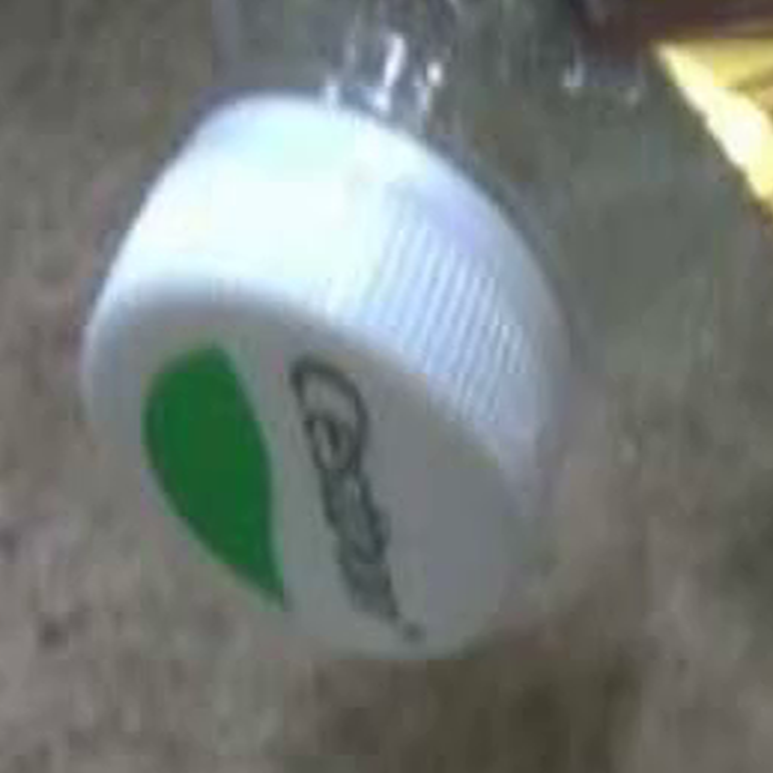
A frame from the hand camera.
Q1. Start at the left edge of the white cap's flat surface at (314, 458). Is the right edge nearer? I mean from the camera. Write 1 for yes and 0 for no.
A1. 1

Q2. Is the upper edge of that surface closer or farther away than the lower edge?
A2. Closer

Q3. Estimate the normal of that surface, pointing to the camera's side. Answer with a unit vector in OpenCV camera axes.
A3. x=-0.35, y=0.60, z=-0.72

